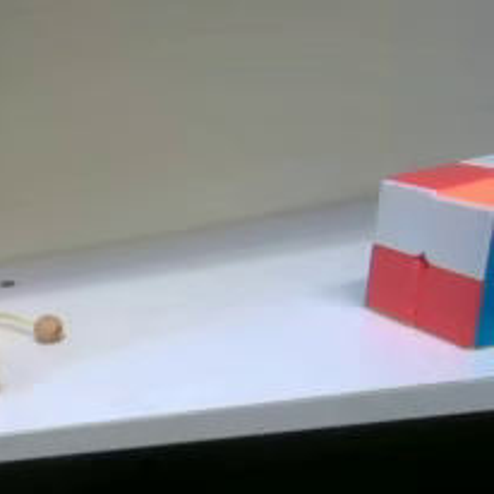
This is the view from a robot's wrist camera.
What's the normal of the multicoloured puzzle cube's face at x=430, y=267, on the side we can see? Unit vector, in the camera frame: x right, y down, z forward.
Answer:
(-0.85, 0.19, -0.49)
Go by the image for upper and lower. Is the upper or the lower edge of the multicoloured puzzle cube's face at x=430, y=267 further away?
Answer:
lower
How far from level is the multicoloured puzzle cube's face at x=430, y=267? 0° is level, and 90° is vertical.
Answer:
90 deg
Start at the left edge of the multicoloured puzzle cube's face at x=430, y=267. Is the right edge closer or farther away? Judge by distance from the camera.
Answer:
closer
